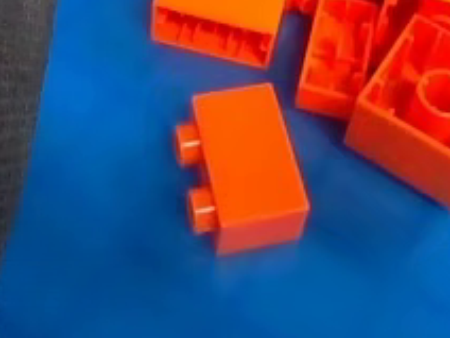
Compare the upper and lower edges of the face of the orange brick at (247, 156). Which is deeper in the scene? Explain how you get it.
Normal (right, down, forward): x=0.09, y=-0.45, z=-0.89
Result: The upper edge

